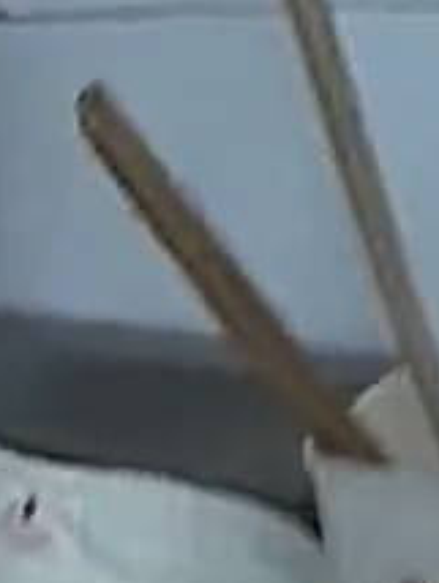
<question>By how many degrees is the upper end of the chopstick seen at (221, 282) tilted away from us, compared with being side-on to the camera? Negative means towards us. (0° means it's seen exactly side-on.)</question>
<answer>-20</answer>
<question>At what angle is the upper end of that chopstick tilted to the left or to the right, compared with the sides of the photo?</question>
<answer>37° to the left</answer>
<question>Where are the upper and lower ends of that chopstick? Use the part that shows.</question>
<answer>(79, 90) and (368, 471)</answer>
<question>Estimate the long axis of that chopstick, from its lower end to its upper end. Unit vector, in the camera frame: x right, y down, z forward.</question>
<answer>[-0.58, -0.74, -0.34]</answer>
